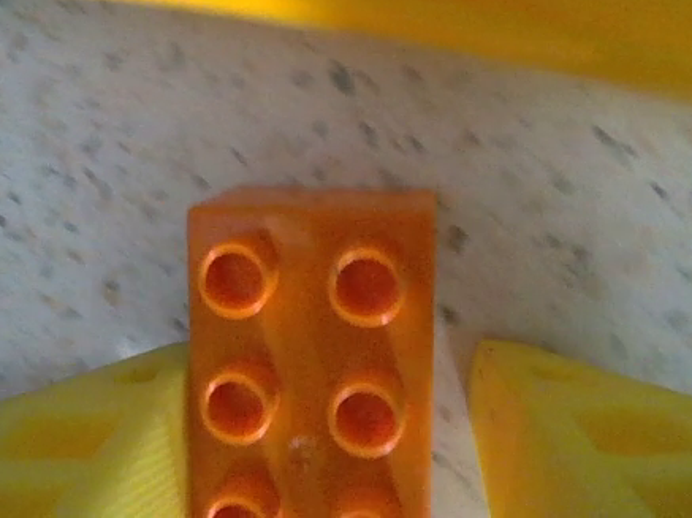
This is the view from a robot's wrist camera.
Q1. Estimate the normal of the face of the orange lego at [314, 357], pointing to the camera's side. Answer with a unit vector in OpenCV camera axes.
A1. (-0.05, 0.24, -0.97)

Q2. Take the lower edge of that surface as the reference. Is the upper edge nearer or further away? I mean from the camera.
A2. Nearer

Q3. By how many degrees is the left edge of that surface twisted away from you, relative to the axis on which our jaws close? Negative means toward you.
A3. 4

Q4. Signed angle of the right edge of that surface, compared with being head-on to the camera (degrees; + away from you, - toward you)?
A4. -6

